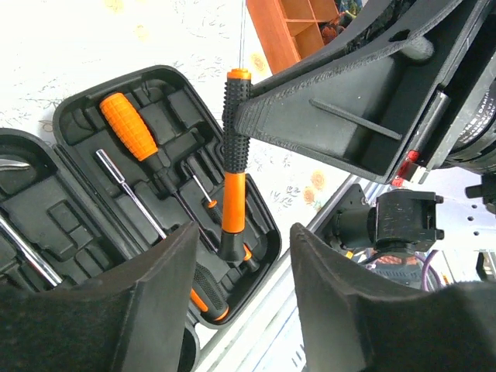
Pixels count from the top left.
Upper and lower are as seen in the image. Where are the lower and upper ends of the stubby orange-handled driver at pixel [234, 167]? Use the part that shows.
[234, 261] and [234, 68]

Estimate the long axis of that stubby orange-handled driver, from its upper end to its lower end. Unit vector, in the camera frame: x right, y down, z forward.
[-0.01, 0.94, 0.34]

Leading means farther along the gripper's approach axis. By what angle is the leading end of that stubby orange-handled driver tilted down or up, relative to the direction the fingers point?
Up by 60 degrees

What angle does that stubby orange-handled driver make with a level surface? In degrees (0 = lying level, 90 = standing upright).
24 degrees

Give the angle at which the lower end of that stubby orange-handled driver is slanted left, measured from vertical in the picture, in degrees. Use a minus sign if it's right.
0

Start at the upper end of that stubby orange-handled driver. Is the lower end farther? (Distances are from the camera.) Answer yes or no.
Yes

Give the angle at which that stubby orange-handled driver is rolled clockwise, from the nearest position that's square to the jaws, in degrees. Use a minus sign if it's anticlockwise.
1

